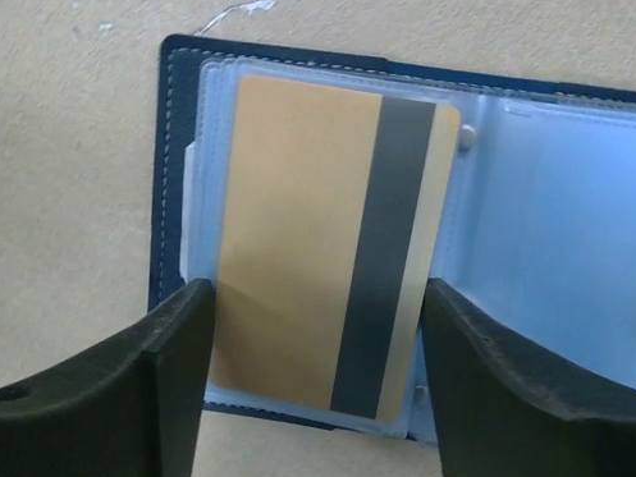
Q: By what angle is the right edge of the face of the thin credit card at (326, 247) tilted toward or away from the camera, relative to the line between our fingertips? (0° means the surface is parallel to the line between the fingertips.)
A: 6° toward the camera.
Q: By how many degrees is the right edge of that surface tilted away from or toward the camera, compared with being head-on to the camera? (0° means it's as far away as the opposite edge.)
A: 6° toward the camera.
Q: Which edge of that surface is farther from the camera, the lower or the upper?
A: The lower edge.
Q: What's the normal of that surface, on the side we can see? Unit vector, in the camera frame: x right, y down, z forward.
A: [-0.12, 0.22, -0.97]
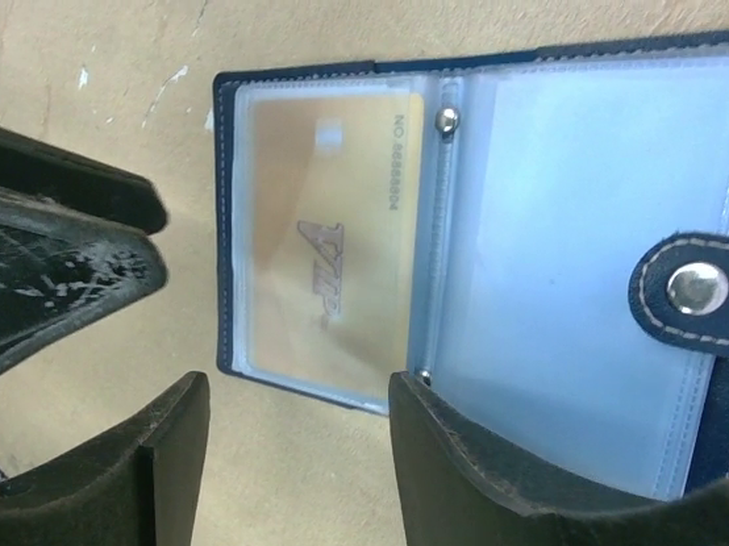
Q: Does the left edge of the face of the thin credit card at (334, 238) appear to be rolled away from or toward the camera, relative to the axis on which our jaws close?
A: Away from the camera.
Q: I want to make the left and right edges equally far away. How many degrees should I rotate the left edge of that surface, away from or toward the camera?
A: Turn it 30° toward the camera.
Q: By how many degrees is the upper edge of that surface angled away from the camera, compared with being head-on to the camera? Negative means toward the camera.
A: -4
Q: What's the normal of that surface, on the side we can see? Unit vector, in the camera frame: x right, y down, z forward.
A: [-0.45, 0.11, -0.88]
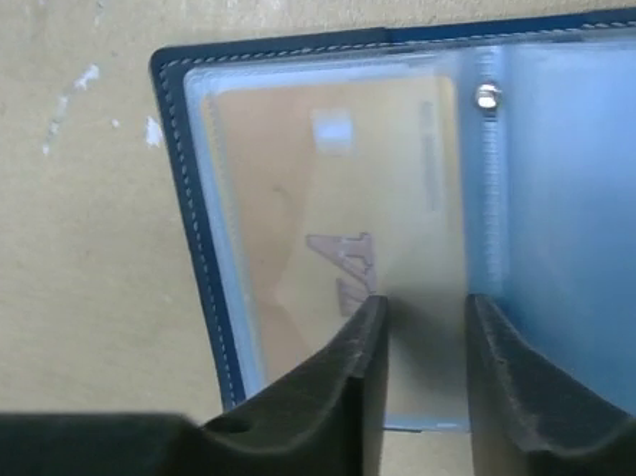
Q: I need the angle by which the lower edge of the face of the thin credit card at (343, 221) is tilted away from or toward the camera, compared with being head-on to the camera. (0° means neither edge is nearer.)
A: 17° away from the camera.
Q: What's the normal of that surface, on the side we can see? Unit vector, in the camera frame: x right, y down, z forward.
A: [-0.38, 0.29, -0.88]
